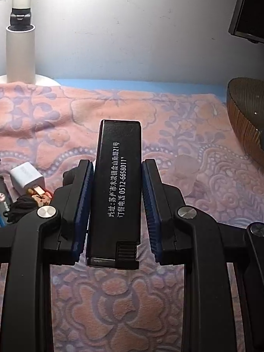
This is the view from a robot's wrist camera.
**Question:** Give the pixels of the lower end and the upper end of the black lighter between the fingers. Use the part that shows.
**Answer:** <113, 269> and <119, 120>

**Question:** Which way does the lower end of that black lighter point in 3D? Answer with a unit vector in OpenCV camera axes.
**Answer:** [0.01, 0.87, -0.49]

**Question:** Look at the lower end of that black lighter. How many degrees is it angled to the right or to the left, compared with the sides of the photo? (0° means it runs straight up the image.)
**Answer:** To the left by 2°

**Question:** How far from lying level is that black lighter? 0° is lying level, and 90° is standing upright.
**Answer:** 10°

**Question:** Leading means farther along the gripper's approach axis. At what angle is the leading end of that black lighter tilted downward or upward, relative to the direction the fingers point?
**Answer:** Upward by 28°

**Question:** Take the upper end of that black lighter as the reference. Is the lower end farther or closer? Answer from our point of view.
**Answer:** Closer

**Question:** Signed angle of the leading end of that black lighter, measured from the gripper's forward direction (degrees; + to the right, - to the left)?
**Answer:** 3

